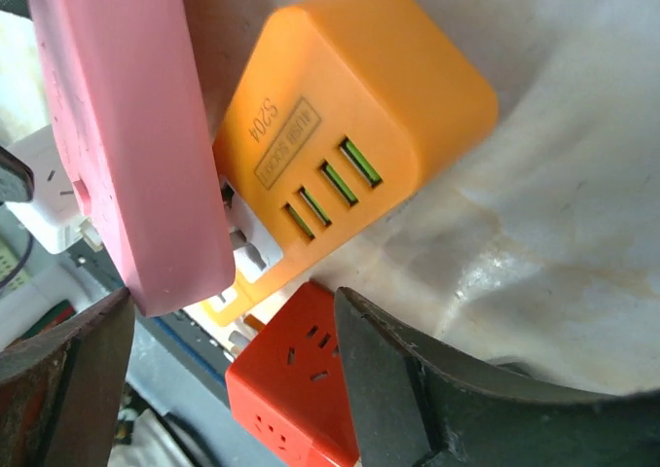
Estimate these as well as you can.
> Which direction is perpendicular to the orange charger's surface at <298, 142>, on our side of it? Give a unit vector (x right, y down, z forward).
x=-0.62, y=0.50, z=-0.60
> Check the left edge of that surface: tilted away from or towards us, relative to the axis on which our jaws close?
away from us
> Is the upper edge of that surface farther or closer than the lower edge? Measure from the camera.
closer
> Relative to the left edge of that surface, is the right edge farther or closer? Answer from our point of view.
closer
